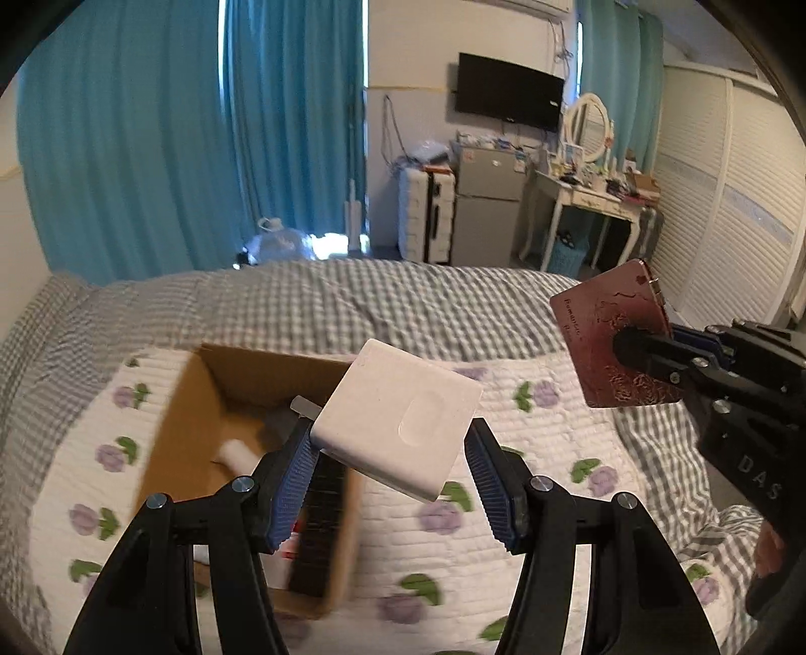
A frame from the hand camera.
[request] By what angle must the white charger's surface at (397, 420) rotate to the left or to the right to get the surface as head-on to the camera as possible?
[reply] turn it 4° left
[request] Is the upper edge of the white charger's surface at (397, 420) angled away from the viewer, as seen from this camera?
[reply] yes
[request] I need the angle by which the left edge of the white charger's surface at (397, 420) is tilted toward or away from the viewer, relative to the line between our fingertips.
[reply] 2° toward
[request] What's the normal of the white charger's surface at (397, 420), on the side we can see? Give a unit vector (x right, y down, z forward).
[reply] [0.09, -0.57, -0.82]
